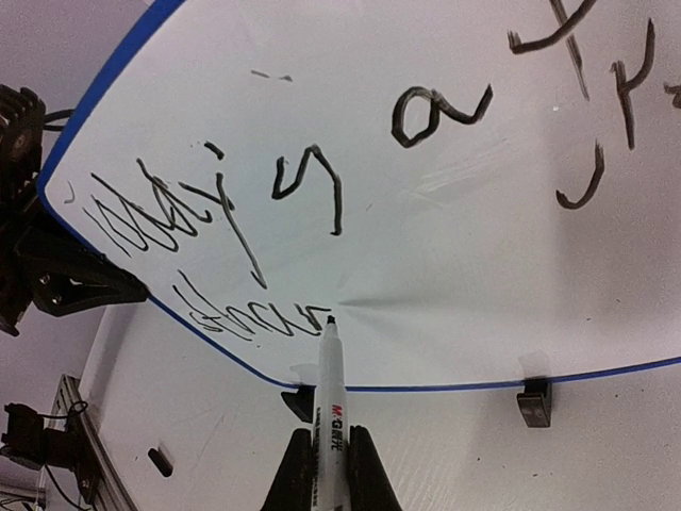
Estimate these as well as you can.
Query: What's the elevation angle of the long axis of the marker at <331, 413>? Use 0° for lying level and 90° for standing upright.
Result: 27°
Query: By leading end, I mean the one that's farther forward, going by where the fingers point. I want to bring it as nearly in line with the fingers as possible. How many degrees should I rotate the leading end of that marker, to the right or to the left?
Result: 0°
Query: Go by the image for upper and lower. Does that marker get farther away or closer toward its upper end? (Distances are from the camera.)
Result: Farther away
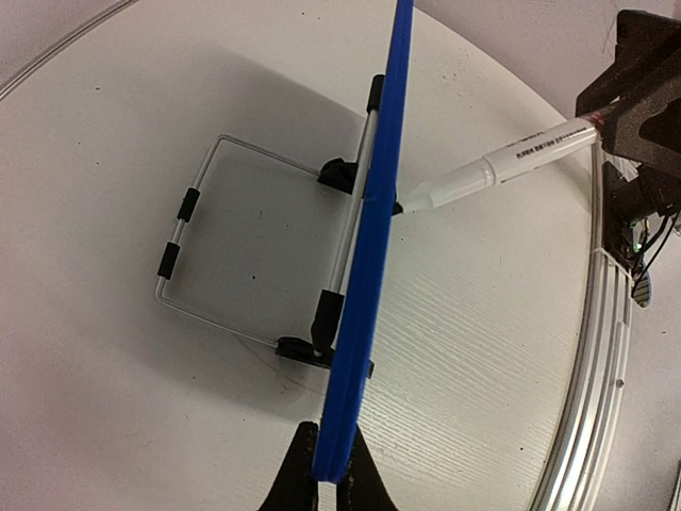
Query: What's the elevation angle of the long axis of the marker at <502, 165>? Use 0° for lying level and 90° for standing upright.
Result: 26°
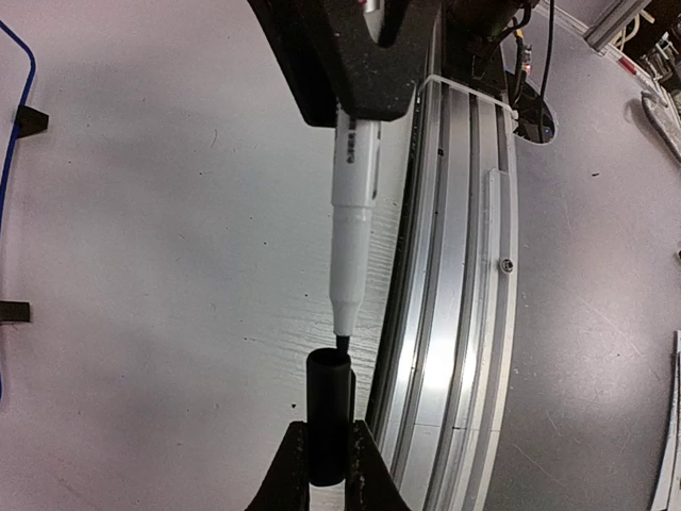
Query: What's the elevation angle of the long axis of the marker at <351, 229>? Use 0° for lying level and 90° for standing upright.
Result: 28°
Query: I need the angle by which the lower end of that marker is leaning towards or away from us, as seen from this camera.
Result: Away by 8°
